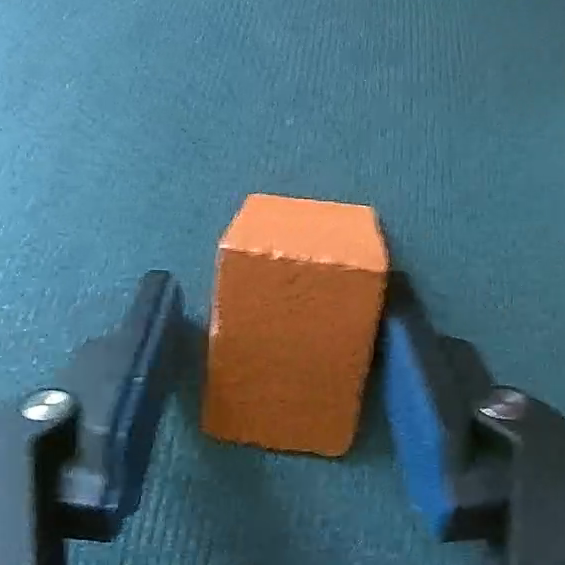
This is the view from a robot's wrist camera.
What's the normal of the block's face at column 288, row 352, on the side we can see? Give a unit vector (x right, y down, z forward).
(-0.08, 0.29, -0.95)
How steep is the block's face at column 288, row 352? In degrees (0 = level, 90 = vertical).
42 degrees
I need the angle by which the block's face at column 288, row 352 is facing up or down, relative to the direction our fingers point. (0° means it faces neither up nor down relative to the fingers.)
13 degrees up
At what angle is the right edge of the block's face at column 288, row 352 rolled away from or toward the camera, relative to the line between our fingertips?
6 degrees toward the camera
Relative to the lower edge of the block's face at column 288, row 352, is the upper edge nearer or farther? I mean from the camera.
Nearer
